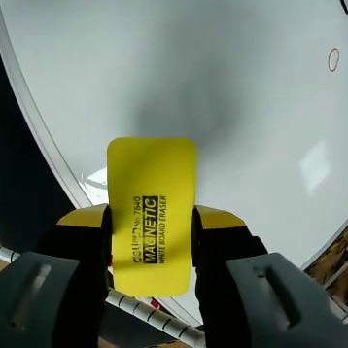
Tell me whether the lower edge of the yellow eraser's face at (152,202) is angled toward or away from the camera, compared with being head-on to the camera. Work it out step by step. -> Normal (right, down, forward): (0.12, 0.14, -0.98)
Result: Away.
